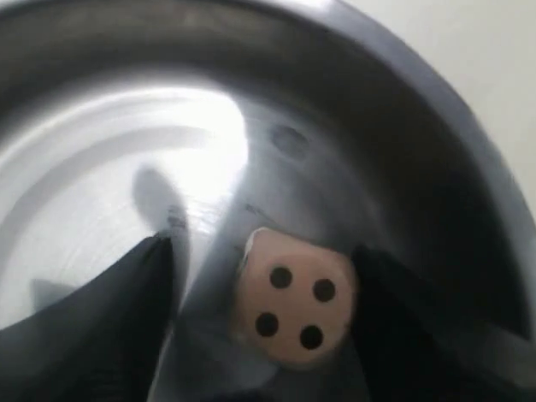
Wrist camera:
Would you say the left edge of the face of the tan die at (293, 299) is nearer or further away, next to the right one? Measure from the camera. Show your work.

Normal (right, down, forward): x=0.11, y=-0.07, z=-0.99
Result: nearer

